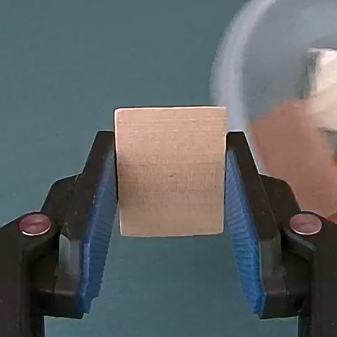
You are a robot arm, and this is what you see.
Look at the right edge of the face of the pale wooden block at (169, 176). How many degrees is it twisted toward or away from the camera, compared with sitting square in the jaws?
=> 2° toward the camera
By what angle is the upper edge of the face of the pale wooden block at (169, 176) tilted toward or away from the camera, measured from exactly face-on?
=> 23° toward the camera
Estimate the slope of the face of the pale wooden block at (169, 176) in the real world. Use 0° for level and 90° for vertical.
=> 49°
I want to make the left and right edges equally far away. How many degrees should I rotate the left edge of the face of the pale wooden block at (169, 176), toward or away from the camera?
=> turn it 2° toward the camera
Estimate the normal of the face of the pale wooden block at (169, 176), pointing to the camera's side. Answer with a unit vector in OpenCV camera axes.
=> [-0.04, 0.38, -0.92]
